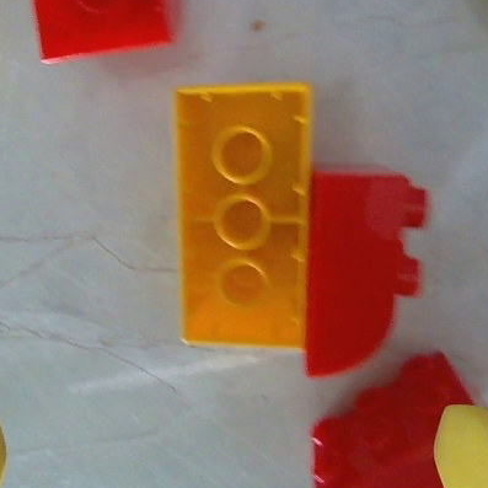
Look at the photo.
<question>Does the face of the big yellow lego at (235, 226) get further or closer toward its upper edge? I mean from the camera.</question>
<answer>Closer</answer>
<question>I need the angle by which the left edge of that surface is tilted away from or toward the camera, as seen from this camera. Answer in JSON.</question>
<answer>{"direction": "away", "degrees": 6}</answer>
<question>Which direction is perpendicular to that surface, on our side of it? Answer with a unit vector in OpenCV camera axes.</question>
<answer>(-0.09, 0.22, -0.97)</answer>
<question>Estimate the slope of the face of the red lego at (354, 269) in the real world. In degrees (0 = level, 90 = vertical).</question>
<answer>1°</answer>
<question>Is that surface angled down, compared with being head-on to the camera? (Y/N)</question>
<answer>Y</answer>
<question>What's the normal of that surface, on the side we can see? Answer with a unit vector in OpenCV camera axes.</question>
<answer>(-0.10, 0.21, -0.97)</answer>
